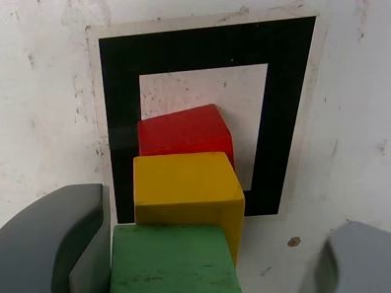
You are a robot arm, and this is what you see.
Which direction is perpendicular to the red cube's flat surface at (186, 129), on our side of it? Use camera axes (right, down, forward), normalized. x=-0.10, y=-0.91, z=-0.41
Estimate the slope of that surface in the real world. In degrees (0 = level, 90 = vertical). 89 degrees
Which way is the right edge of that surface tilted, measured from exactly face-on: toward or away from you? toward
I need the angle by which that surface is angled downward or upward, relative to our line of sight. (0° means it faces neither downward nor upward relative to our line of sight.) 68 degrees up
